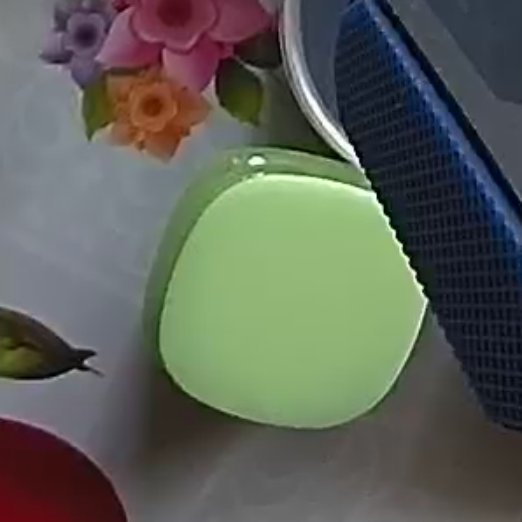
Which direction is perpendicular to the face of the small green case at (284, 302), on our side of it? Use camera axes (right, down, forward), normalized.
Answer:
[0.05, 0.13, -0.99]
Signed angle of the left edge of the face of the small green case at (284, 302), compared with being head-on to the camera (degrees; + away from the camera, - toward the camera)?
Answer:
-4
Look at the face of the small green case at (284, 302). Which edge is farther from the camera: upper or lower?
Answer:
Lower
